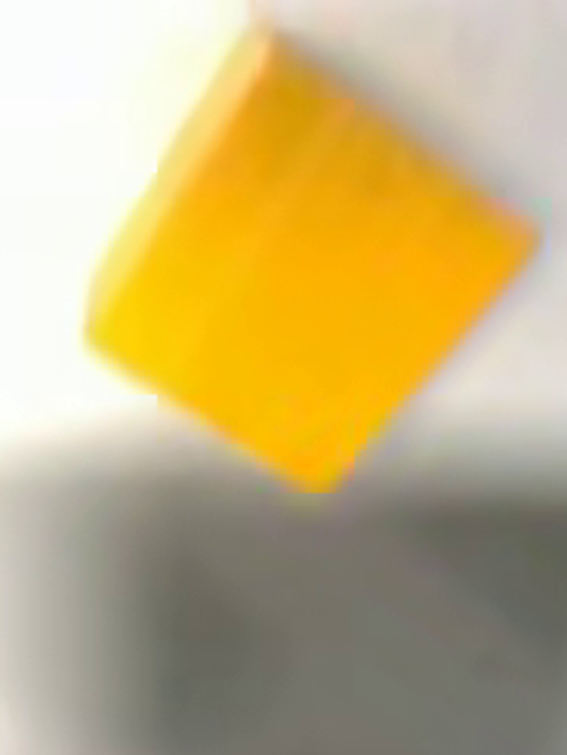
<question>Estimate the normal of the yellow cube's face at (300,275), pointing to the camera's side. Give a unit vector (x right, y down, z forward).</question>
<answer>[0.08, 0.30, -0.95]</answer>
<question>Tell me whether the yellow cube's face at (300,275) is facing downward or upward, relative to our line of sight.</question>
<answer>Down</answer>
